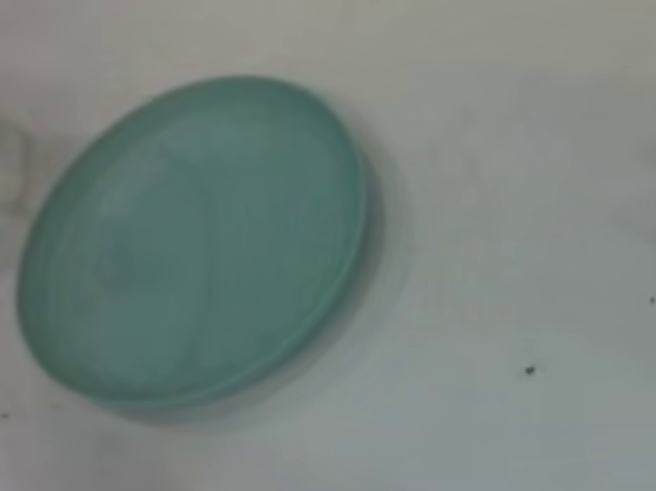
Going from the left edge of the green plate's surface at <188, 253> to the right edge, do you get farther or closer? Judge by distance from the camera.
closer
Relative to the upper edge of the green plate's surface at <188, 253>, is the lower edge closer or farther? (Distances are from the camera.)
closer
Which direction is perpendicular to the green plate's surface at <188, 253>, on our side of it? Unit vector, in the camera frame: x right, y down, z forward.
x=-0.40, y=-0.51, z=-0.76
